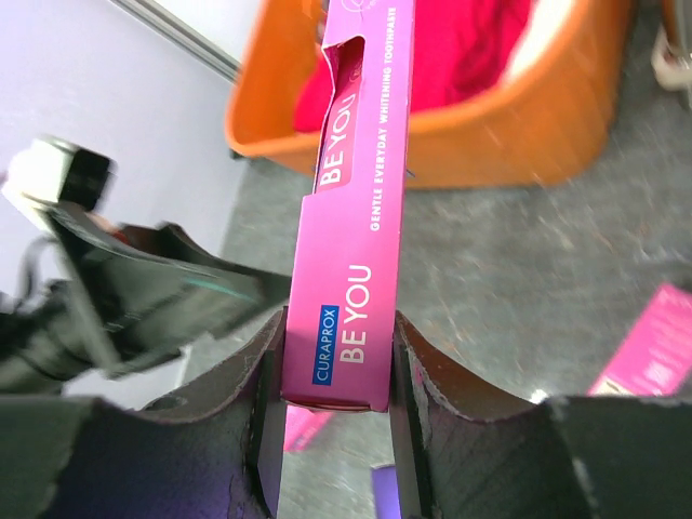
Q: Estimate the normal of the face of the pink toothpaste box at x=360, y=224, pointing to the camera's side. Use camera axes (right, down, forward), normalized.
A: [-0.15, -0.28, -0.95]
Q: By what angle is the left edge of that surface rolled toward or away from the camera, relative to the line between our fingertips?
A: away by 9 degrees
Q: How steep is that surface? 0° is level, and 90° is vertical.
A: 32 degrees
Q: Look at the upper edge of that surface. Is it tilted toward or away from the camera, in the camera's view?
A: away
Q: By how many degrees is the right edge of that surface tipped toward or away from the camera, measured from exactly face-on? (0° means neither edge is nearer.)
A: toward by 7 degrees
